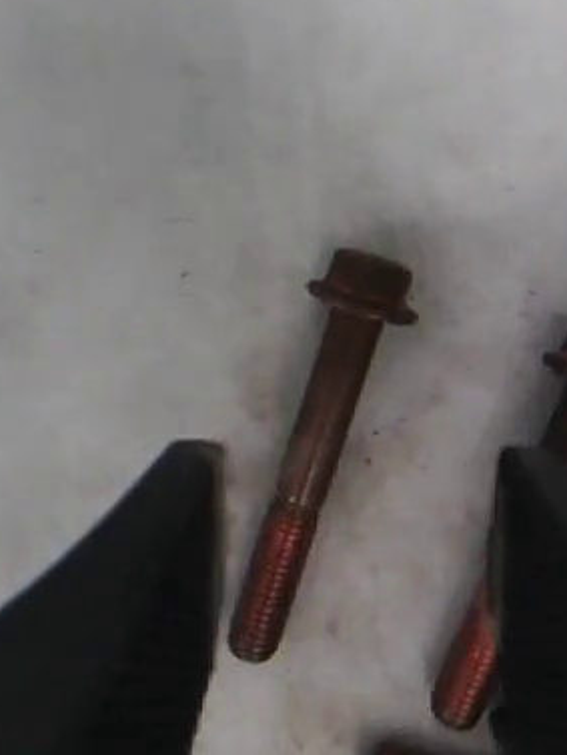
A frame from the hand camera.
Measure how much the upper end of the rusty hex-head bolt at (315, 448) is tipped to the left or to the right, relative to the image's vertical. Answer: Right by 18 degrees
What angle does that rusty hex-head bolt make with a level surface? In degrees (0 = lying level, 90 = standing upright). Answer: 4 degrees
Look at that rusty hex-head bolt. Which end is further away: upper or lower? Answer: Lower
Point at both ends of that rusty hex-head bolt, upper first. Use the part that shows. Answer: (375, 257) and (248, 661)
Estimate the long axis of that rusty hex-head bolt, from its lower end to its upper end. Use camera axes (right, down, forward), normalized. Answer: x=0.29, y=-0.93, z=-0.22
